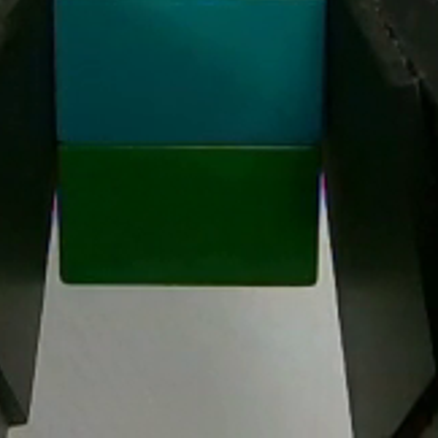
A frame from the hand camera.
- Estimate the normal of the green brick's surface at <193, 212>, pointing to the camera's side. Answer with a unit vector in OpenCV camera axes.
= (0.01, 0.58, -0.81)
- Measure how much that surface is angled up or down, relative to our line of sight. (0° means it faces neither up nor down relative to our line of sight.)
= 35° down.
